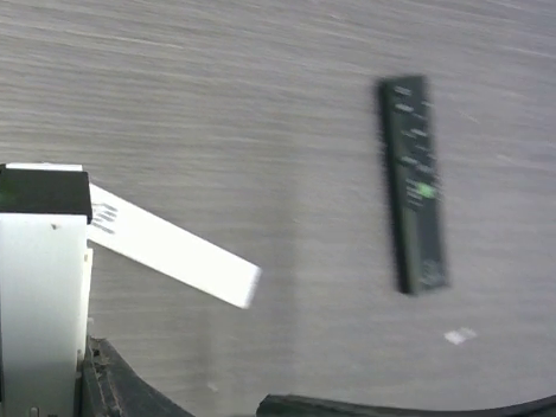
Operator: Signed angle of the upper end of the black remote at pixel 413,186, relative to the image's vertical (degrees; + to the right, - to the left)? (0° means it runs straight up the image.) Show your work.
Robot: Ends: upper 401,74; lower 424,294
Result: -6
